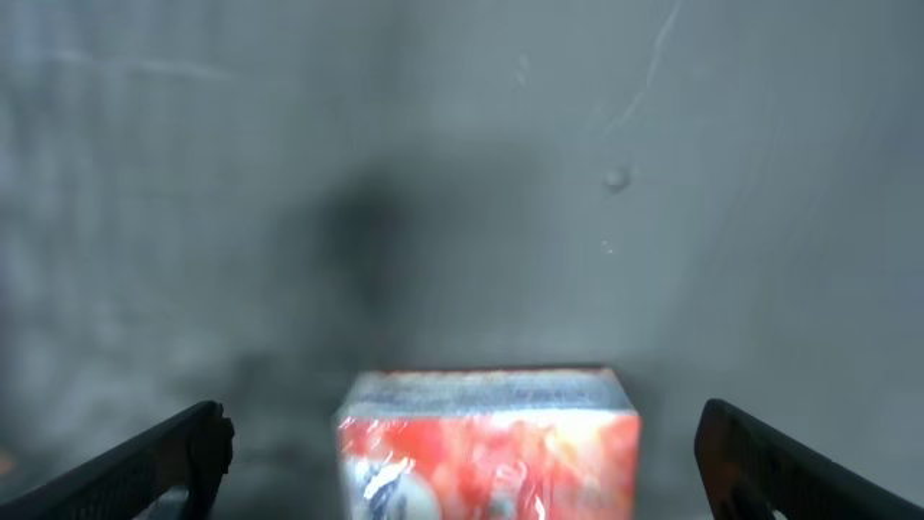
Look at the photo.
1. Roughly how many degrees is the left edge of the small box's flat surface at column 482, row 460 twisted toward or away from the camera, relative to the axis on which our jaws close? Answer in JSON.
{"direction": "none", "degrees": 0}
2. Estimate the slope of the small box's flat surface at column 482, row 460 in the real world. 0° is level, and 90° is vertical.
4°
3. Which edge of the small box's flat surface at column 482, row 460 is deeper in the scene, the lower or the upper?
The lower edge
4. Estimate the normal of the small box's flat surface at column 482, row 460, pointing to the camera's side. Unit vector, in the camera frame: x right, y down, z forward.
[-0.01, 0.17, -0.99]
